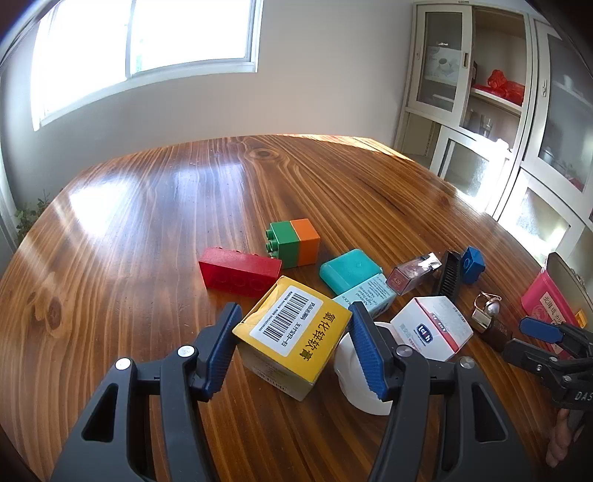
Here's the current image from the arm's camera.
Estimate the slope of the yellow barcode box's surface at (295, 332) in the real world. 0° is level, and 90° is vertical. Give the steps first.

Normal (right, down, forward): [0.14, -0.72, -0.68]
Up: [0.09, -0.77, -0.63]
Result: 5 degrees.

